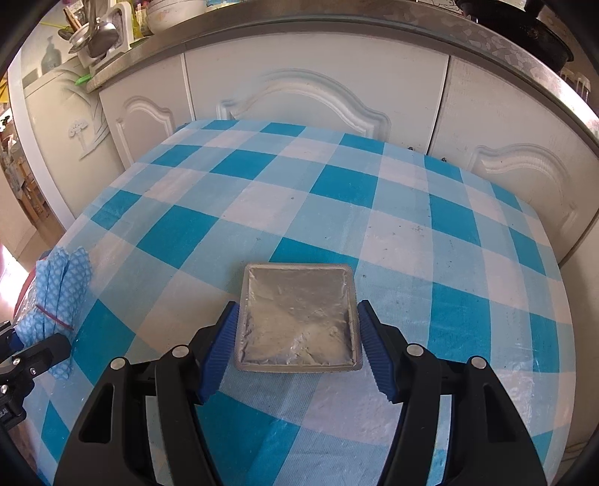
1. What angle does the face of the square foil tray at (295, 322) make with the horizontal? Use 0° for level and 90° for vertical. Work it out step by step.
Normal (right, down, forward): x=-0.02, y=-0.58, z=-0.81
Up: x=0.01, y=-0.65, z=-0.76
Result: 5°
